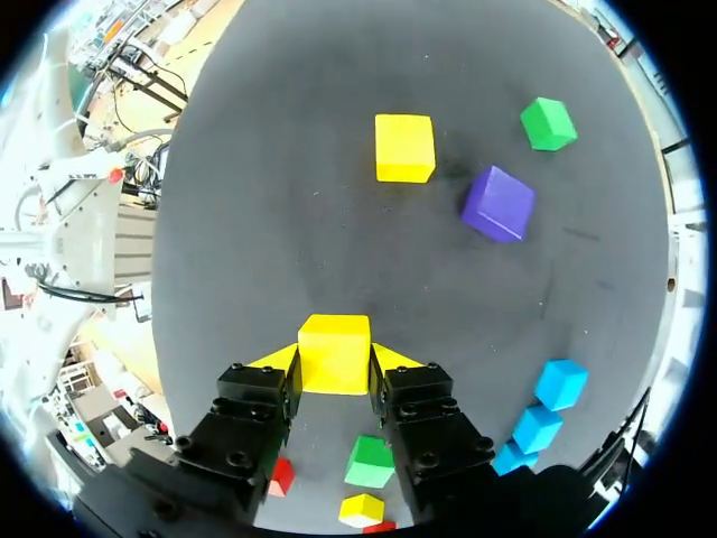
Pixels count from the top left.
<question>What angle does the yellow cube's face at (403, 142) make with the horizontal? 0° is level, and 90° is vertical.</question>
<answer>2°</answer>
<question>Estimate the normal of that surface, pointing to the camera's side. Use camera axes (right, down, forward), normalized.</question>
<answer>(-0.10, 0.09, -0.99)</answer>
